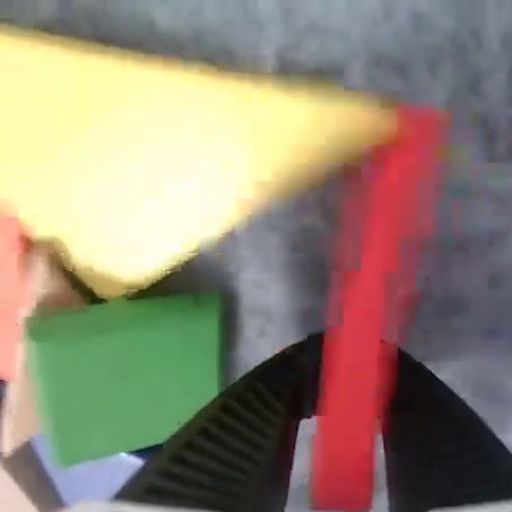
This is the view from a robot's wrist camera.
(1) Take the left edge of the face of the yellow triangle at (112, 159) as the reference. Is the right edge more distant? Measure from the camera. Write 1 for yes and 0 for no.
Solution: 0
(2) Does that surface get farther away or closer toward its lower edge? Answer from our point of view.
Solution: Farther away
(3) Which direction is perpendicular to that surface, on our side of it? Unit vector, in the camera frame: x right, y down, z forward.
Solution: x=-0.29, y=0.47, z=-0.83
